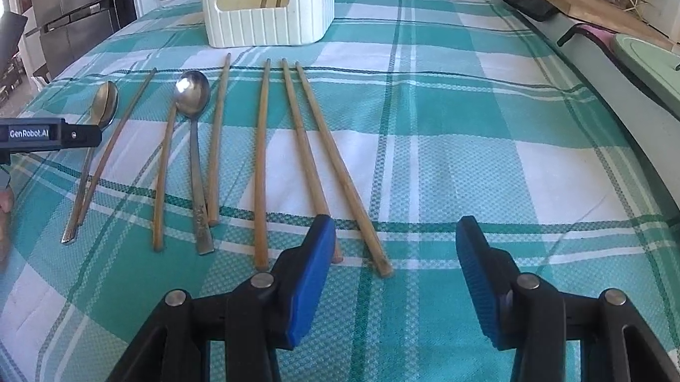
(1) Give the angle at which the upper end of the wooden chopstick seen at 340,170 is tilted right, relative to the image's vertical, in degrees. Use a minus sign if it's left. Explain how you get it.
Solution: Ends: upper 297,62; lower 389,276
Result: -23
